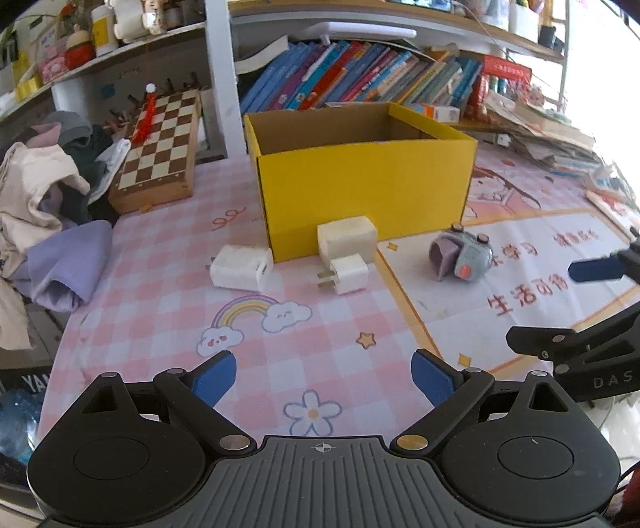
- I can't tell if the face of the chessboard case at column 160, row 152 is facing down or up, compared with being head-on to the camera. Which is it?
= Up.
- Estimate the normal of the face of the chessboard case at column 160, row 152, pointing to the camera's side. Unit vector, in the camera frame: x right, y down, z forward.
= (0.05, -0.42, -0.91)
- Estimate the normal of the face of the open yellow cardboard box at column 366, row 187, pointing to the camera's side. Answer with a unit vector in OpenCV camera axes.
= (0.27, 0.63, -0.73)
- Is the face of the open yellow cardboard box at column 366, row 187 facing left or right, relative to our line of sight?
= Right.
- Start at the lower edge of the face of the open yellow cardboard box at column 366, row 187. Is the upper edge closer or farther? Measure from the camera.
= Closer.
